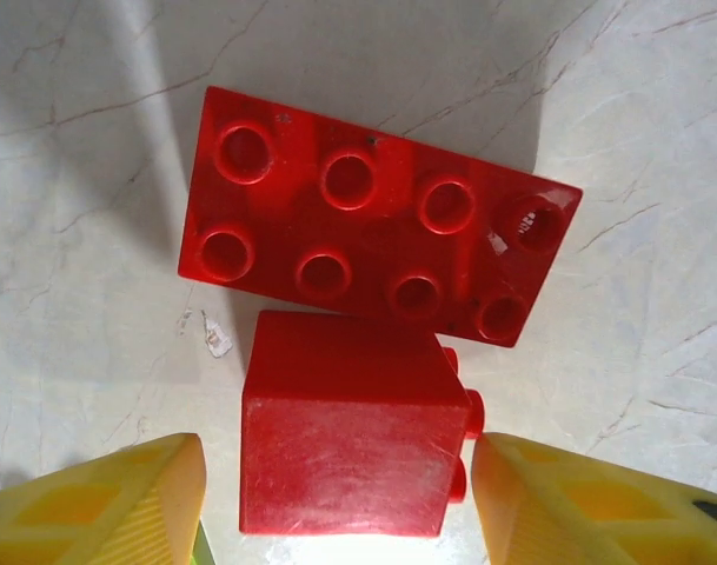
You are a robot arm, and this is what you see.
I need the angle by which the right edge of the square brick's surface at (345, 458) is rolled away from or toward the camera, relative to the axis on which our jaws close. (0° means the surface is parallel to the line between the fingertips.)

4° away

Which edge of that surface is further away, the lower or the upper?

lower

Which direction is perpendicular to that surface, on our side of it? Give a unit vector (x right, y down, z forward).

[0.11, 0.36, -0.93]

